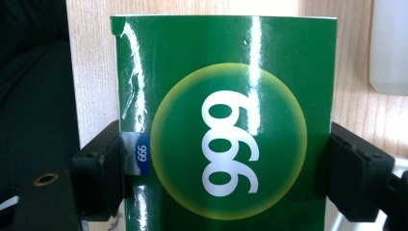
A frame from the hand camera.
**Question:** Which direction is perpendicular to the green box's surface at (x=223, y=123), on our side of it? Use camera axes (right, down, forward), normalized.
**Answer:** x=0.03, y=0.14, z=-0.99

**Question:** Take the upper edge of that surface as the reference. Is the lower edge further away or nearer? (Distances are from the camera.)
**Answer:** Further away

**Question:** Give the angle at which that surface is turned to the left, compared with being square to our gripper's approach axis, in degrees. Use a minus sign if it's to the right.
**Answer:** -1

